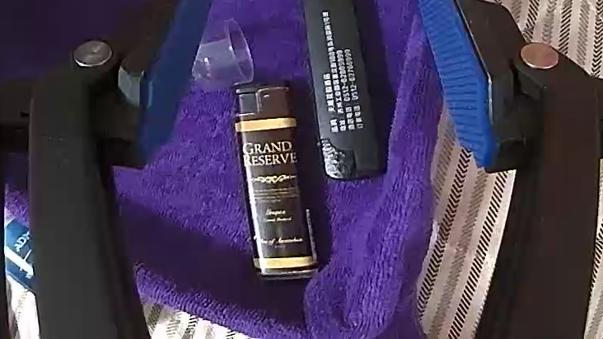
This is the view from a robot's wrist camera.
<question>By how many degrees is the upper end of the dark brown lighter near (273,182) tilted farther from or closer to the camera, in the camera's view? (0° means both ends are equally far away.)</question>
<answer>1 deg closer.</answer>
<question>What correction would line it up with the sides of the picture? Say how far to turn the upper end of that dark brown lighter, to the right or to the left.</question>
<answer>Turn it 8 deg right.</answer>
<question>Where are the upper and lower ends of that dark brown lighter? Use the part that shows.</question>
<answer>(260,83) and (288,279)</answer>
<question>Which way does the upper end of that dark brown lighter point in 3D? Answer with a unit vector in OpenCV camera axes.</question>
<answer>[-0.14, -0.99, 0.00]</answer>
